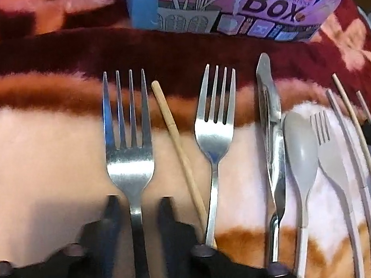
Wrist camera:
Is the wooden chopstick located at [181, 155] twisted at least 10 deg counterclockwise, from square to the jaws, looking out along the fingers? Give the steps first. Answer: Ends: upper [154, 81]; lower [207, 230]
Axis, lower to upper (right, down, forward): x=-0.34, y=-0.92, z=0.21
Fingers: x=-0.18, y=-0.26, z=0.95
Result: Yes.
